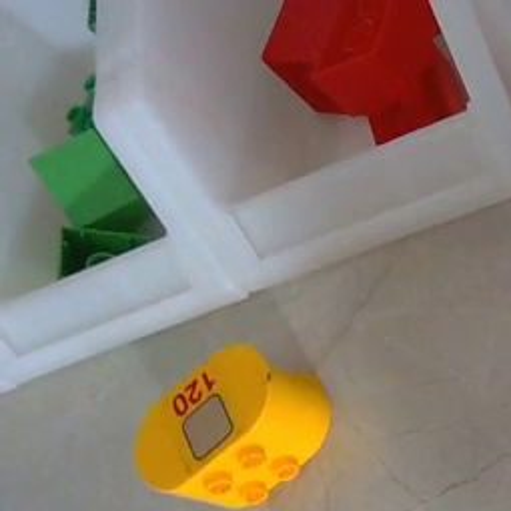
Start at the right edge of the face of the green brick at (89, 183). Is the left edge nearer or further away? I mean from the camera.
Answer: further away
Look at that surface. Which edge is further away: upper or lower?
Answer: the upper edge
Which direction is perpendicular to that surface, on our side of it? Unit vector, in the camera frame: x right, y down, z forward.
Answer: x=-0.21, y=-0.10, z=-0.97
